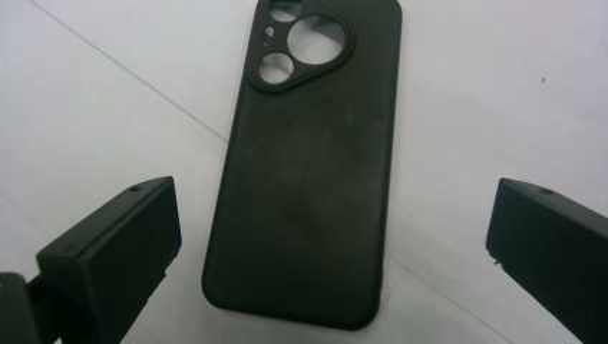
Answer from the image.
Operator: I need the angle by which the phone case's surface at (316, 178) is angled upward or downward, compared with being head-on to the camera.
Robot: Up by 11 deg.
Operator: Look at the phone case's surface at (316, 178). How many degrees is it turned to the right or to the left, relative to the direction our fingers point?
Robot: Left by 7 deg.
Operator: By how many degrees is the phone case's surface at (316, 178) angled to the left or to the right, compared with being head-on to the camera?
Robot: Left by 3 deg.
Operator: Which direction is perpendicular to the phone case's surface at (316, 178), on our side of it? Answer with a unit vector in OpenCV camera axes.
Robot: [-0.09, -0.22, -0.97]
